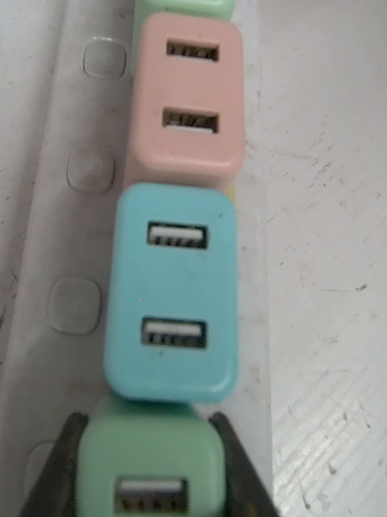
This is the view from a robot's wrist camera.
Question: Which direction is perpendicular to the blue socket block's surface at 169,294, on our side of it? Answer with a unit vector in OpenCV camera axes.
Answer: (0.17, -0.21, -0.96)

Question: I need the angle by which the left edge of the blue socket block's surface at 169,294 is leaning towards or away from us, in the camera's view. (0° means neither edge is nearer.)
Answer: towards by 7°

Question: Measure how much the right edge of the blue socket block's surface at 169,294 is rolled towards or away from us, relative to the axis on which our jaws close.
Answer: away by 2°

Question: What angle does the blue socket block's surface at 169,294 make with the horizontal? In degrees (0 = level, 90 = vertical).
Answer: 1°

